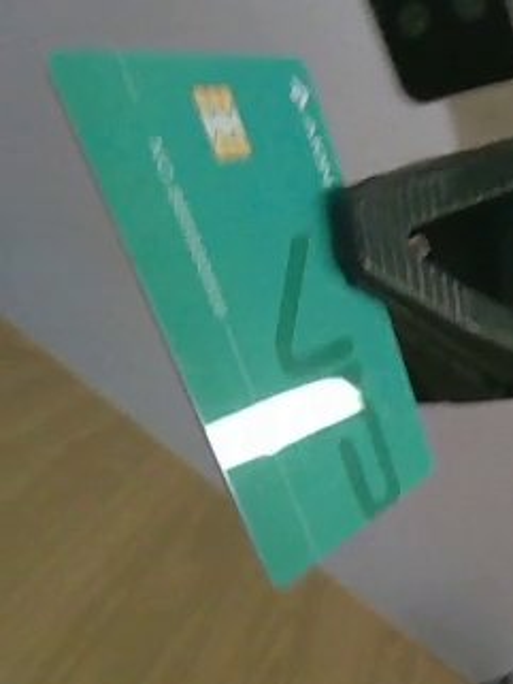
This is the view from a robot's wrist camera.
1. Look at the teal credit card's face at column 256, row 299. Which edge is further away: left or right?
Right
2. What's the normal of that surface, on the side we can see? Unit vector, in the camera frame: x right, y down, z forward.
[0.70, -0.13, -0.70]
